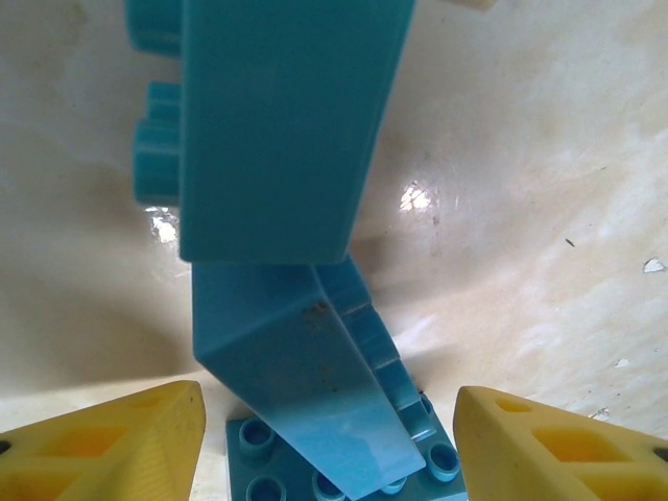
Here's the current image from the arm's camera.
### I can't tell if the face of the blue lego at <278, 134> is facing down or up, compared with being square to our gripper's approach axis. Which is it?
down

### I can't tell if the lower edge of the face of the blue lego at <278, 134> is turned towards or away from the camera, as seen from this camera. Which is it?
away from the camera

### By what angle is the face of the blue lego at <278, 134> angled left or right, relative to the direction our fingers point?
right by 13°

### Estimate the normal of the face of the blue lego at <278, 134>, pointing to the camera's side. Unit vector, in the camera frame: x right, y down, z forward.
(0.22, 0.58, -0.78)

